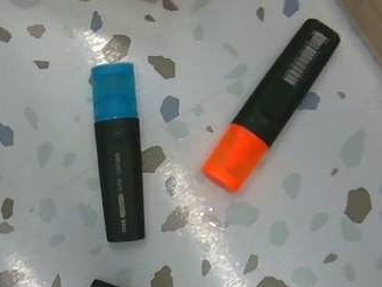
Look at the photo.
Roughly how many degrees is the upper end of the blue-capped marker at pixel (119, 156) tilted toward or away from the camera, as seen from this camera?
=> away from the camera by 6°
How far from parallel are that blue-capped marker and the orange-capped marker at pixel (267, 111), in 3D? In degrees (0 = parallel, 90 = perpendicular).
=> 39°
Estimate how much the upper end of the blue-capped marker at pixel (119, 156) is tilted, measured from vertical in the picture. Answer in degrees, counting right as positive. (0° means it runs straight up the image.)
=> -5
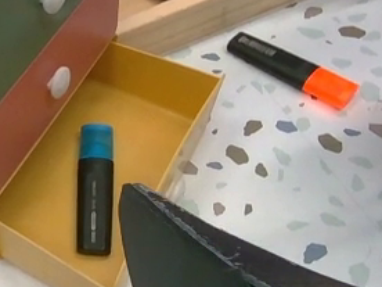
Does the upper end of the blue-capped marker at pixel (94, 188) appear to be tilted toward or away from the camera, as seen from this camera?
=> away from the camera
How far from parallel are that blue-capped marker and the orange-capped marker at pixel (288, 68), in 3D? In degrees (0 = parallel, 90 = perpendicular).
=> 49°
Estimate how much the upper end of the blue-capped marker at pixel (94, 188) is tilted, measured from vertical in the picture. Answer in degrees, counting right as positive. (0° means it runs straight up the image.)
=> 2
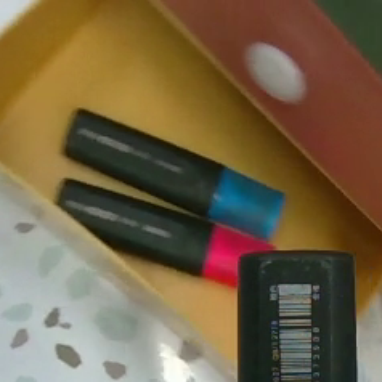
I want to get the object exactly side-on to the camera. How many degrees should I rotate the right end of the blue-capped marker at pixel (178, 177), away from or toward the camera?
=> turn it away from the camera by 2°
